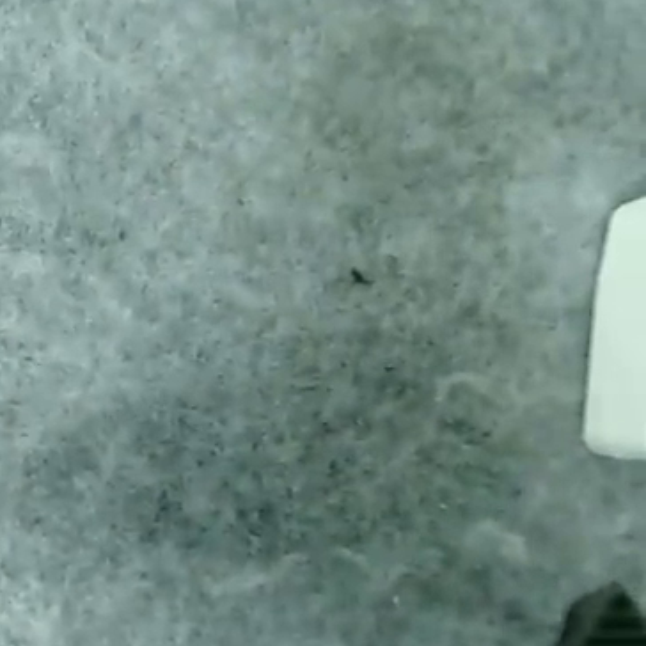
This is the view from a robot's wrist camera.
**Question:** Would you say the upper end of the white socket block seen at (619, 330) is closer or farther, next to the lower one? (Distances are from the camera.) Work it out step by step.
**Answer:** Ends: upper (625, 200); lower (612, 457)
Axis, lower to upper (right, down, forward): [0.07, -0.98, 0.19]
Result: farther

